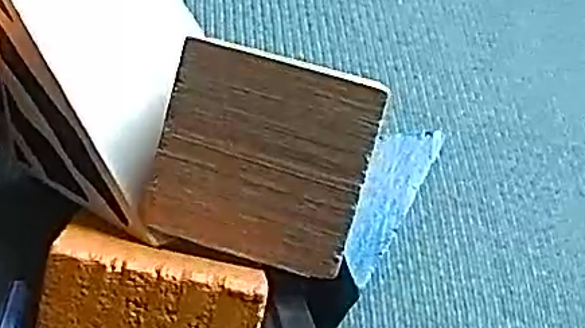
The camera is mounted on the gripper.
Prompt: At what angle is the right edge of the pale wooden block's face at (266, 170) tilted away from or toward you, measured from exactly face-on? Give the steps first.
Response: Normal (right, down, forward): x=0.03, y=0.13, z=-0.99
Result: 0°.

